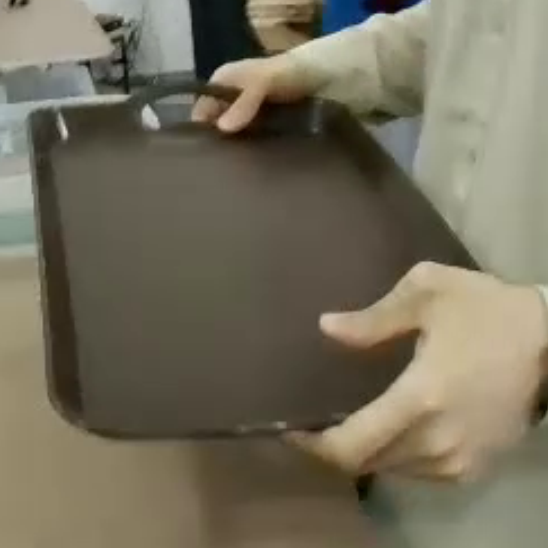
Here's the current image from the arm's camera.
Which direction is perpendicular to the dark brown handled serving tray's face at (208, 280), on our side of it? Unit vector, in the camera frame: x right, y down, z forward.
(0.11, -0.82, -0.57)
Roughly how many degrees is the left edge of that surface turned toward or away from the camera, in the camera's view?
6° toward.
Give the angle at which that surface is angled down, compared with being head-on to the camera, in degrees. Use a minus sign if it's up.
-54
